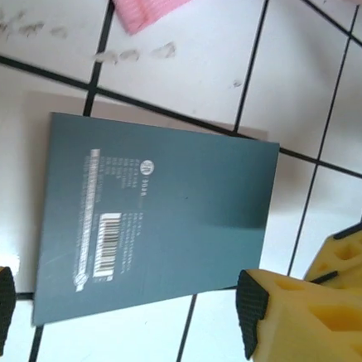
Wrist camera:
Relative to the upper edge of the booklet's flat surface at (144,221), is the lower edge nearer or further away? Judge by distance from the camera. Further away.
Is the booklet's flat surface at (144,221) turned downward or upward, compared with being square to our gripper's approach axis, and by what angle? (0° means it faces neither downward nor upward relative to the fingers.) 16 degrees upward.
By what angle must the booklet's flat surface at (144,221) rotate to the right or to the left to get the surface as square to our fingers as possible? Turn it 32 degrees to the left.
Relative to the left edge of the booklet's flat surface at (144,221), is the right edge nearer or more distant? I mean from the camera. More distant.
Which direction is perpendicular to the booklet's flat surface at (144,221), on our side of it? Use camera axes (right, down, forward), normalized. x=0.65, y=0.19, z=-0.74
